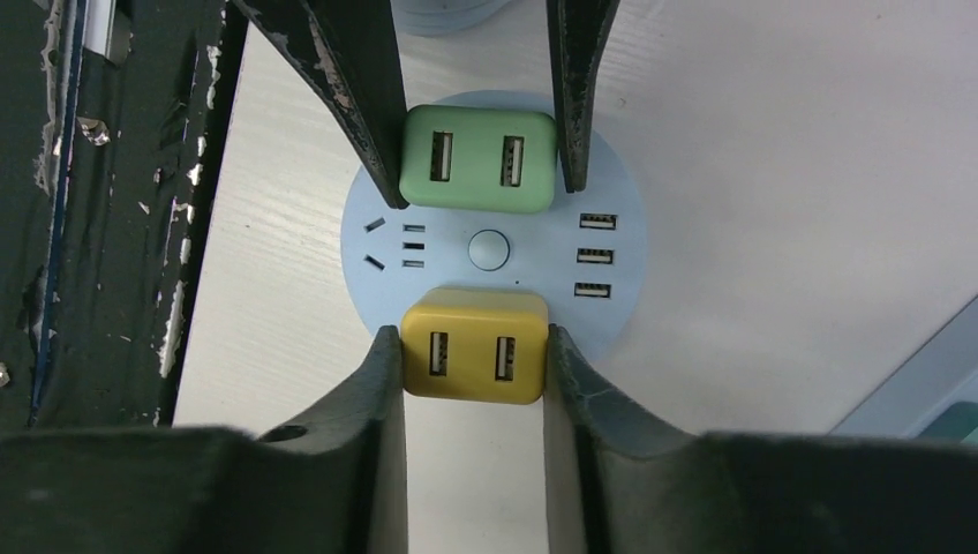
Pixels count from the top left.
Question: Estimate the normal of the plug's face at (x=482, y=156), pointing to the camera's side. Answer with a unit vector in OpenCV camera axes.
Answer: (-0.08, 0.15, -0.99)

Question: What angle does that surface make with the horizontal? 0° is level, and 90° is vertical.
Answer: 2°

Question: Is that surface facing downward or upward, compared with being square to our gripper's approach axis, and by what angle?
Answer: 42° upward

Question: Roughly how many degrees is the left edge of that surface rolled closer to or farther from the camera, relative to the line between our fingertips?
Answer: 5° farther from the camera

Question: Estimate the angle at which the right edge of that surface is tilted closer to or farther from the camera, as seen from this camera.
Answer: 5° closer to the camera

